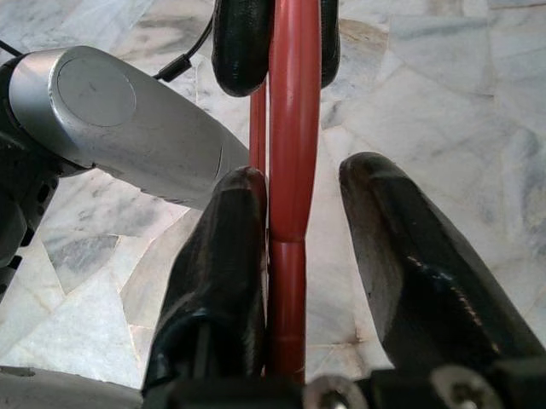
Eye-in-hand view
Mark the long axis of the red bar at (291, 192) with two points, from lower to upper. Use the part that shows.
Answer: (285, 380) and (297, 0)
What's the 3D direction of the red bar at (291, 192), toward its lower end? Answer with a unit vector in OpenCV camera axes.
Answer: x=-0.02, y=0.99, z=0.14
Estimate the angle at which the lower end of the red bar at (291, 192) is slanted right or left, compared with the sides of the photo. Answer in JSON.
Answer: {"direction": "left", "degrees": 2}
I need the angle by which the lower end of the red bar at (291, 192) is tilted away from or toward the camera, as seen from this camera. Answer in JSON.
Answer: {"direction": "away", "degrees": 8}
